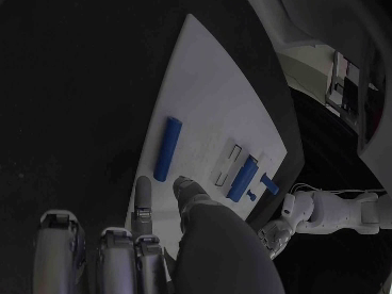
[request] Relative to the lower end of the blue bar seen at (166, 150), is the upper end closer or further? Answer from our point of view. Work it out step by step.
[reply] Ends: upper (175, 118); lower (158, 181)
Axis, lower to upper (right, down, forward): x=0.38, y=-0.91, z=-0.18
Result: closer
